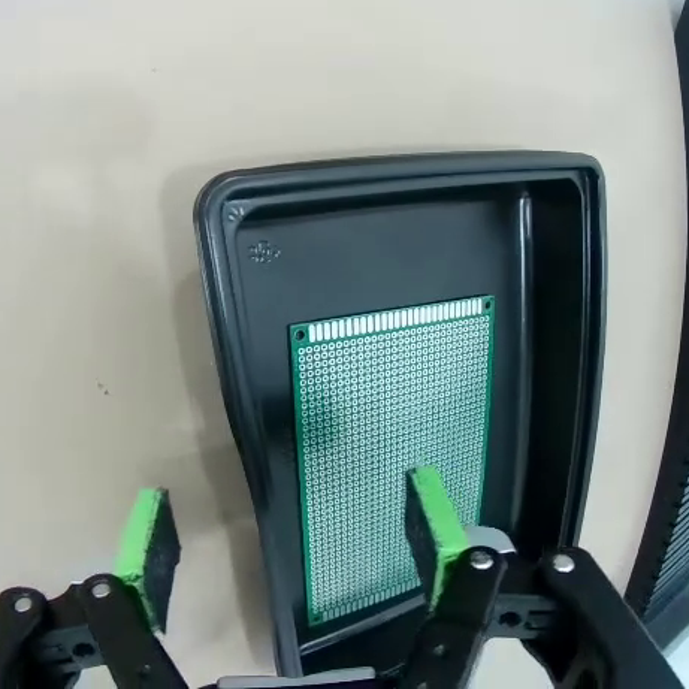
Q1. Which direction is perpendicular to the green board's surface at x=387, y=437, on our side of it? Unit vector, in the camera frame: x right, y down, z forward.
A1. [0.48, 0.22, -0.85]

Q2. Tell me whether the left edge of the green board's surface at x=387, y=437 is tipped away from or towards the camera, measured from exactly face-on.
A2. towards

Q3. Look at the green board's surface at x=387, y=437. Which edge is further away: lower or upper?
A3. lower

